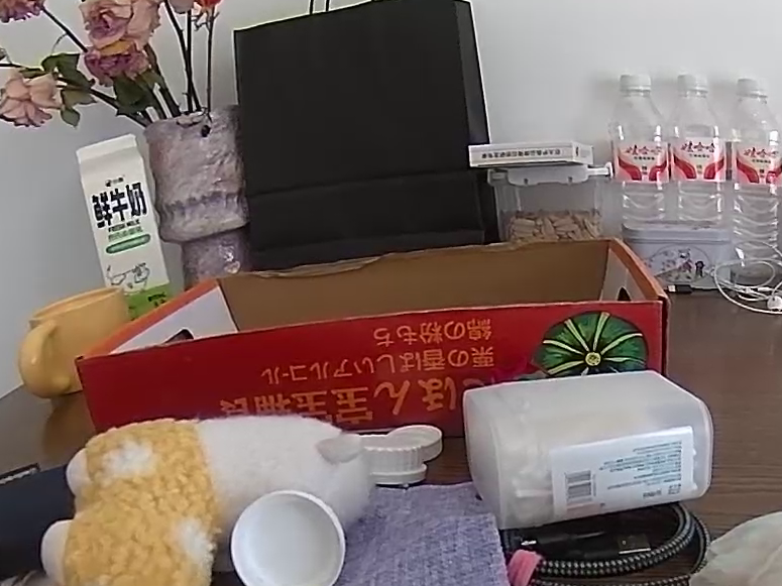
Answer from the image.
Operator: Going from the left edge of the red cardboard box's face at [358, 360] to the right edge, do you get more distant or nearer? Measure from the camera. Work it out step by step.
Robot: Normal (right, down, forward): (-0.15, 0.24, -0.96)
Result: nearer
